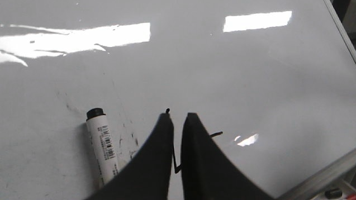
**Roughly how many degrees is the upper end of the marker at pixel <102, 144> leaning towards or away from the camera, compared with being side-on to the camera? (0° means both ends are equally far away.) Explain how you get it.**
Ends: upper <92, 109>; lower <112, 181>
Axis, lower to upper (right, down, forward): [-0.34, -0.94, 0.06]
Result: 0 degrees.

